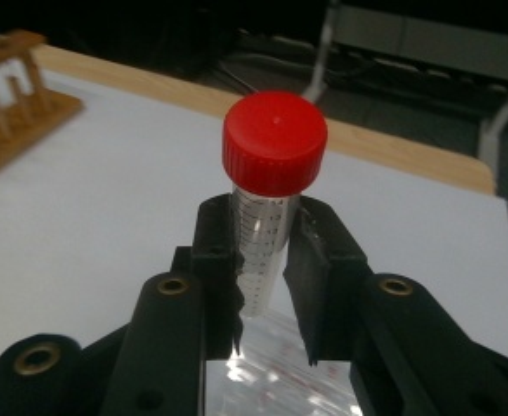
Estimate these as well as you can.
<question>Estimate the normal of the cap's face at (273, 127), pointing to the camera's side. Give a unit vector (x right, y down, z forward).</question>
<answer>(0.08, -0.53, -0.84)</answer>
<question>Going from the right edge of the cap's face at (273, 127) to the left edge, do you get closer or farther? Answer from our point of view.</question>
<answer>closer</answer>
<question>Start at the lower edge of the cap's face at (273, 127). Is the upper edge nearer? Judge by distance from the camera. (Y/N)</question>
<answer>N</answer>
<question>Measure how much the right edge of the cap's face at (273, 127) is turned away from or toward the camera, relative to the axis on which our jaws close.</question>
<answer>away by 1°</answer>
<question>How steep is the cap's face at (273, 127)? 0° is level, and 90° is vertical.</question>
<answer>13°</answer>
